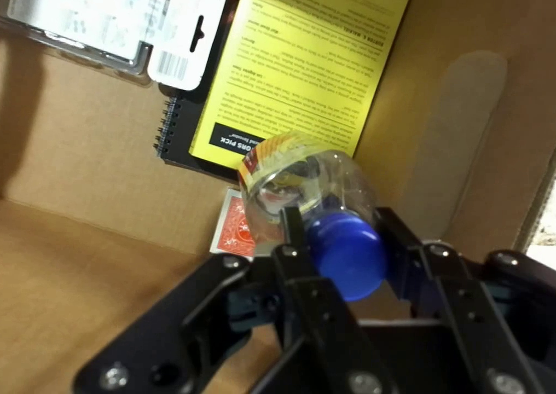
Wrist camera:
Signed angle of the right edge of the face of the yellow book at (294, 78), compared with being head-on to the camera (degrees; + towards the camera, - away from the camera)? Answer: -12
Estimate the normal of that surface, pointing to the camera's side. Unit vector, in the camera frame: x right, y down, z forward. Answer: [0.17, 0.15, -0.97]
